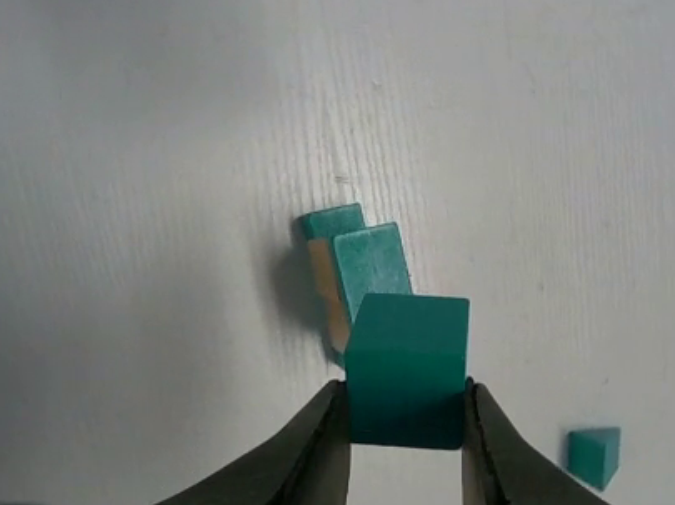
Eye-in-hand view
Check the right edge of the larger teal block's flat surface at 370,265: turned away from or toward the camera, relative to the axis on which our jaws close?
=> away
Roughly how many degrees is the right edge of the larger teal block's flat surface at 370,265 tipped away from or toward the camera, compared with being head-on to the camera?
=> away by 12 deg
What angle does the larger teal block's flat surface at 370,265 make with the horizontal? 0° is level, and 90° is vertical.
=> 10 deg
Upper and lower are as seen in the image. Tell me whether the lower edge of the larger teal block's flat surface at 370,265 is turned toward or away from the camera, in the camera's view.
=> away
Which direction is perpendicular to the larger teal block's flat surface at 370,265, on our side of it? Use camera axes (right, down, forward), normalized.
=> (0.15, 0.16, -0.98)
